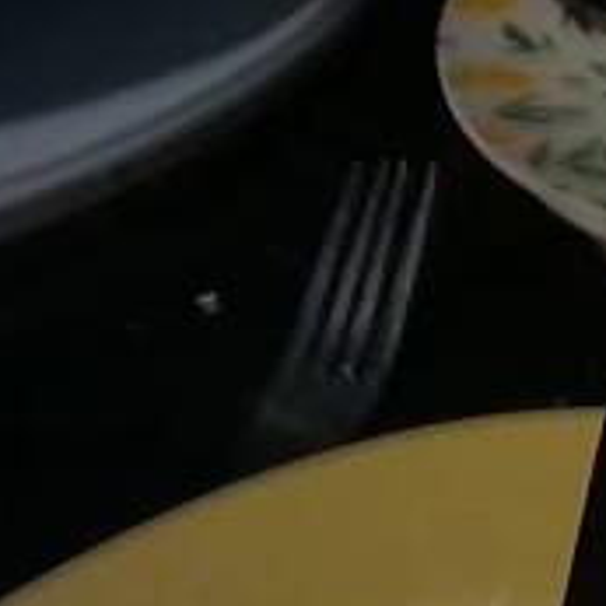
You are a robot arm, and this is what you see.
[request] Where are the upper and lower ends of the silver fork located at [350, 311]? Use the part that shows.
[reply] [405, 157] and [290, 477]
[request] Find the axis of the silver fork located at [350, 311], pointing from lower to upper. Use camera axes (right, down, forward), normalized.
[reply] (0.21, -0.61, 0.76)
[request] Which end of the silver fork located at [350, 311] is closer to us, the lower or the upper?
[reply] the lower end
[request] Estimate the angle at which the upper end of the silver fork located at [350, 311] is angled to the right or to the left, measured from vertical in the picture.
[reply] to the right by 20 degrees
